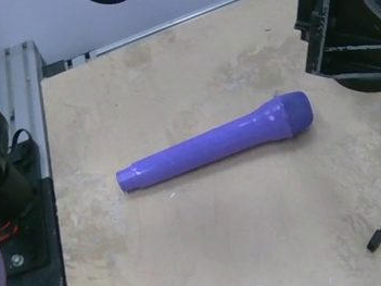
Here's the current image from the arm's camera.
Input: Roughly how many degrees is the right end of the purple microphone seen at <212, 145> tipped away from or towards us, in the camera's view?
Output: towards by 4°
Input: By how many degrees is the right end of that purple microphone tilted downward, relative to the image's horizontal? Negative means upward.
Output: -22
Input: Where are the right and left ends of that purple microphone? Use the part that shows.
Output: <310, 105> and <119, 184>
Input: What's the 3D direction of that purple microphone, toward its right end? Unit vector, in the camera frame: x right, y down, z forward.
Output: (0.92, -0.38, -0.11)
